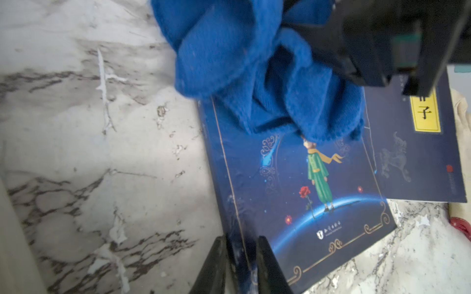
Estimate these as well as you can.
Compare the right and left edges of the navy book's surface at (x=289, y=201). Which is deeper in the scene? Right.
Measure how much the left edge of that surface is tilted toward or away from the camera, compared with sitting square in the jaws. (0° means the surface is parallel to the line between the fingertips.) 22° toward.
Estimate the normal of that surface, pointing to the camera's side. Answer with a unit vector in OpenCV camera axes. x=0.37, y=-0.17, z=-0.91
